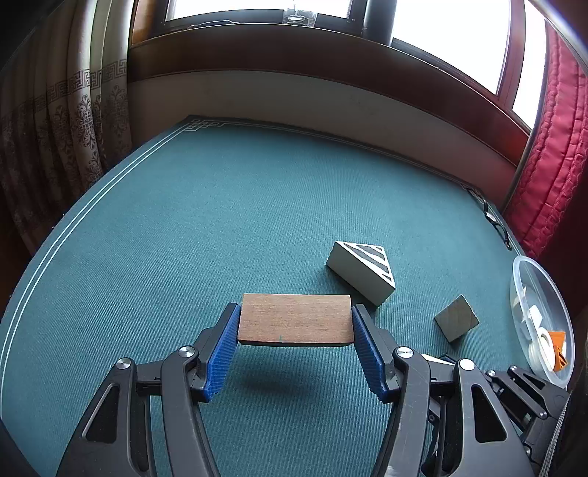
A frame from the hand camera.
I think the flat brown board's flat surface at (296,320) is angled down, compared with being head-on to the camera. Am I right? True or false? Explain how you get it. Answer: Normal (right, down, forward): x=0.01, y=-0.58, z=-0.81
Result: False
